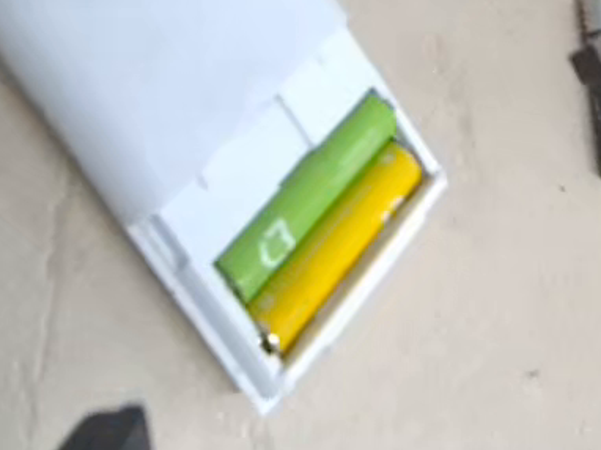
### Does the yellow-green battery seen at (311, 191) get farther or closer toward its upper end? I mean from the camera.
farther

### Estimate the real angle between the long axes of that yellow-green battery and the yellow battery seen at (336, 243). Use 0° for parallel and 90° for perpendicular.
1 degree

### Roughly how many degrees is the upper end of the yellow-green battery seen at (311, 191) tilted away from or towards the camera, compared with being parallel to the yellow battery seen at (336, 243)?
towards the camera by 1 degree

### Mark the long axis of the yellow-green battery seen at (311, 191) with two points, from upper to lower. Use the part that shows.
(390, 102) and (227, 285)

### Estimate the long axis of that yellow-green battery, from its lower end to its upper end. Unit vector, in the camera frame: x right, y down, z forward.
x=0.64, y=-0.66, z=0.40

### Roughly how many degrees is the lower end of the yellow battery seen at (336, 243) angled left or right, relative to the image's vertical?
left by 39 degrees

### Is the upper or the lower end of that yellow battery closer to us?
the lower end

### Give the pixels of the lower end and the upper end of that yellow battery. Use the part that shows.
(258, 340) and (409, 152)

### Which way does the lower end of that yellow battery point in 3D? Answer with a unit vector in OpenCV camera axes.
x=-0.62, y=0.67, z=-0.41

